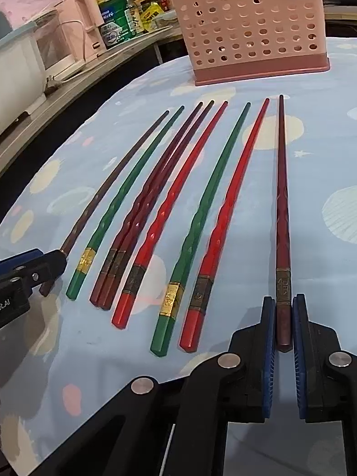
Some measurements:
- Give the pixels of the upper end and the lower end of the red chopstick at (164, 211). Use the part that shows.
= (226, 101) and (117, 327)
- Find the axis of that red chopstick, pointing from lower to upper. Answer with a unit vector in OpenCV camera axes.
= x=0.33, y=-0.80, z=0.50
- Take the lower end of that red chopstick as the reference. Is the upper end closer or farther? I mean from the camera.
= farther
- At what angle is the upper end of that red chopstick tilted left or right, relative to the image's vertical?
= 26 deg right
